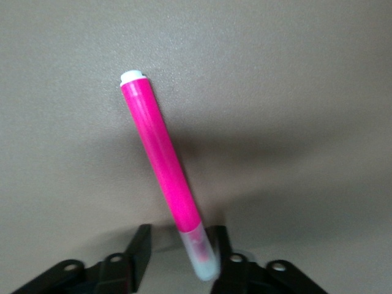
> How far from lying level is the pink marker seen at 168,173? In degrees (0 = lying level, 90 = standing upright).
0°
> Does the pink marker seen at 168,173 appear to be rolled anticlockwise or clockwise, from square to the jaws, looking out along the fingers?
anticlockwise
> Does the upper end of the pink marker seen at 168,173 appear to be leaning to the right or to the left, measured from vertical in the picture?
to the left
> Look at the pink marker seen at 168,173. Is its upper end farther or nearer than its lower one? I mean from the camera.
nearer
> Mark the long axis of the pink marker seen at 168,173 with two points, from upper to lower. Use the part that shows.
130,70 and 209,279
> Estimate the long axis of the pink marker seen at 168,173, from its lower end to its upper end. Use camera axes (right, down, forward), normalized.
(-0.32, -0.93, -0.19)
